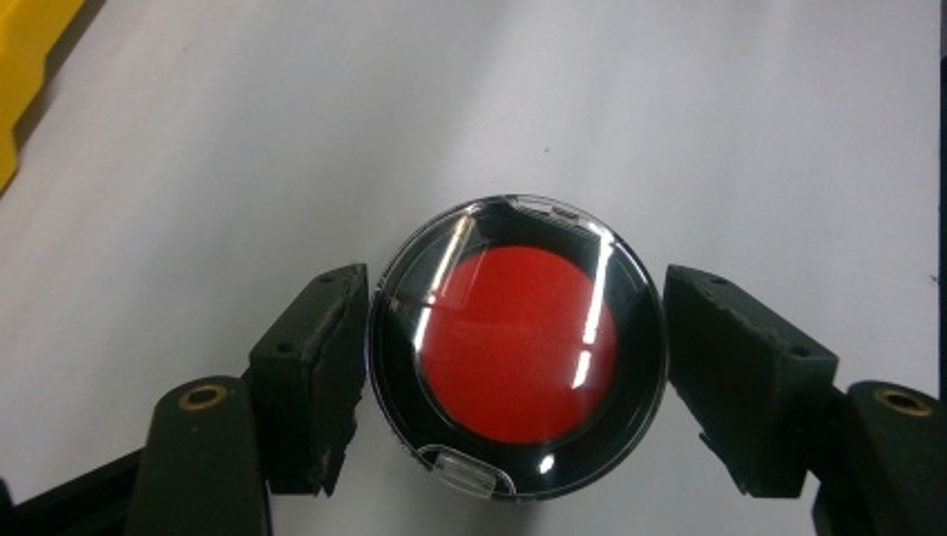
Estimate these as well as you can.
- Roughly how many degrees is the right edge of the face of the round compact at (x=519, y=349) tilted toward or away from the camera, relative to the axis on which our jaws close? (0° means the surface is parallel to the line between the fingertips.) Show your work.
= Normal (right, down, forward): (0.00, -0.24, -0.97)
Line between the fingertips: (1.00, 0.00, 0.00)
Result: 0 degrees
